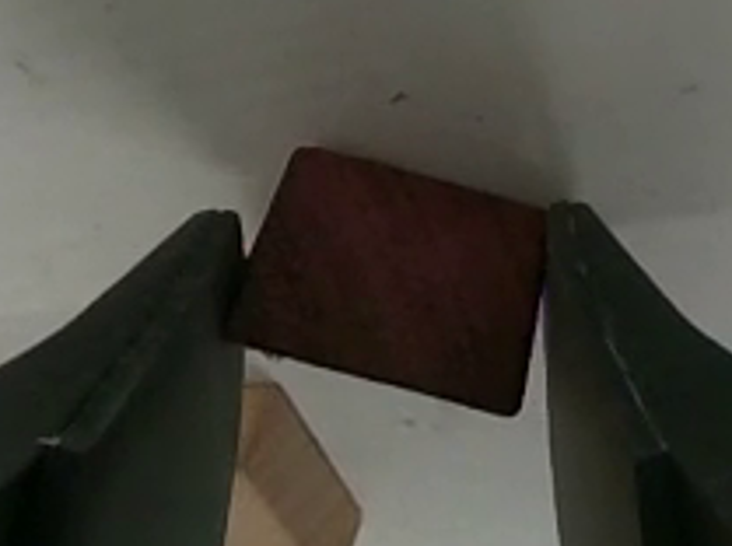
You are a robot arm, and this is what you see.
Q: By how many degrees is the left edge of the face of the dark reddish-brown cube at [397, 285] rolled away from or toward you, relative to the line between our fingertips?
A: toward by 8 deg
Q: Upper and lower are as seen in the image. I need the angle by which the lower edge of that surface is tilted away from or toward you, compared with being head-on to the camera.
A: toward by 38 deg
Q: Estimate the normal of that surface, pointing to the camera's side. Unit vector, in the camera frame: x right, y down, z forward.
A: x=0.09, y=-0.62, z=-0.78
